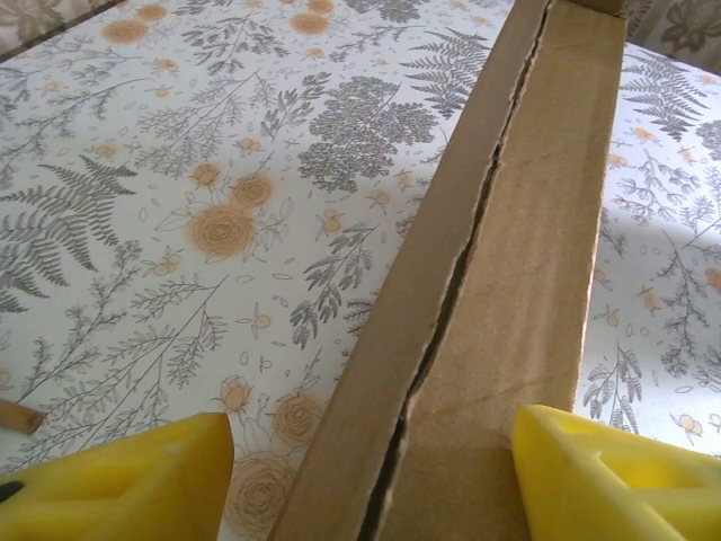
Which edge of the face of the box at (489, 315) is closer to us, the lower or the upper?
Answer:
Lower.
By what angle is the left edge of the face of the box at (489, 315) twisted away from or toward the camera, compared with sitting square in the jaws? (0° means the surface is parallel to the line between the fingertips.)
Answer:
5 degrees toward.
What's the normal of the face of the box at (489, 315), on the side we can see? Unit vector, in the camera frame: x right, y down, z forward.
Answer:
(0.05, -0.53, -0.84)
